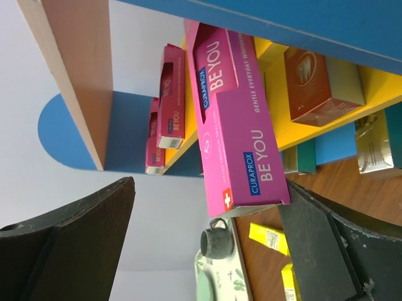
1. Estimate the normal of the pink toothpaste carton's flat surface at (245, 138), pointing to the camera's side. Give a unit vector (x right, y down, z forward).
[0.16, -0.38, -0.91]
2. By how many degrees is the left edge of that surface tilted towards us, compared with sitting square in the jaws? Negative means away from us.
11
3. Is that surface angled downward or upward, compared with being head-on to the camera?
Upward
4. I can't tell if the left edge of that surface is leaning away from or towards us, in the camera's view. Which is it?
Towards us
